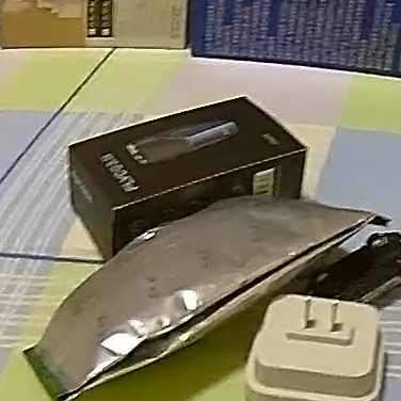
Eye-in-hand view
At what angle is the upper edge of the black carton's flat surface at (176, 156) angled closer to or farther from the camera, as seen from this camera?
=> farther by 58 degrees
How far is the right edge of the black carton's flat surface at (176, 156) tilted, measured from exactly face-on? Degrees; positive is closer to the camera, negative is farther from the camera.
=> 3
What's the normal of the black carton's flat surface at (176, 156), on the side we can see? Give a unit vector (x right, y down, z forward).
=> (-0.01, -0.82, -0.58)
